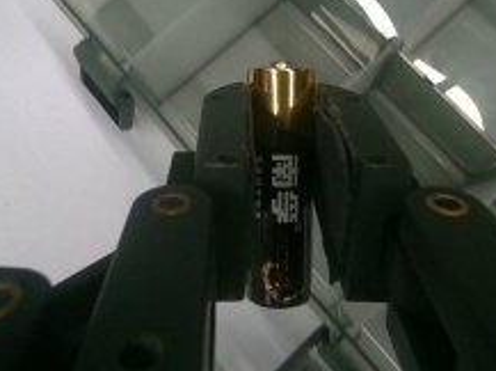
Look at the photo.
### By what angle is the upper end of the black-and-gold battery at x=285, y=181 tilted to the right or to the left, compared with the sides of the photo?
Right by 1°.

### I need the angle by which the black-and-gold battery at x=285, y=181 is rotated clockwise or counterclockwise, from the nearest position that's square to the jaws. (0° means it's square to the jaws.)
0°.

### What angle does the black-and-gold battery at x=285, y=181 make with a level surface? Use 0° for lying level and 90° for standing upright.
19°.

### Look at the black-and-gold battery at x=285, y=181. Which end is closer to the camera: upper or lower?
Upper.

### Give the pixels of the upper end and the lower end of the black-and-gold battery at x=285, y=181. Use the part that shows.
x=286, y=63 and x=283, y=306

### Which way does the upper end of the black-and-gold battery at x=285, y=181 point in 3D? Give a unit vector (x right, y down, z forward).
(0.00, -0.96, -0.27)

